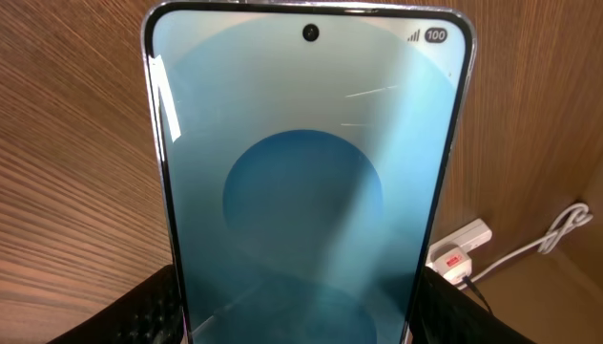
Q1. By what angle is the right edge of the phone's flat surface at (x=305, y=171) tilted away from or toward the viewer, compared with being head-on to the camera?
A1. Away by 1 deg

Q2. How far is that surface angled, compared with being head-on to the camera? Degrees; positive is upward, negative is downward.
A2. -19

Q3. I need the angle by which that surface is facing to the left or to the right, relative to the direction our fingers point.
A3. 0 deg

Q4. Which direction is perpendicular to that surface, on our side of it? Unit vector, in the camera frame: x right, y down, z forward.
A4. (0.00, 0.33, -0.94)

